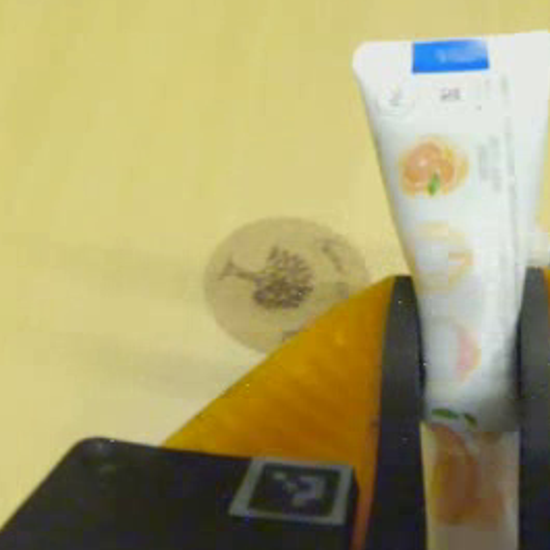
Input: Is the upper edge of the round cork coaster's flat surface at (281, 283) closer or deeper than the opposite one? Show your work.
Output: Normal (right, down, forward): (-0.02, -0.34, -0.94)
Result: deeper
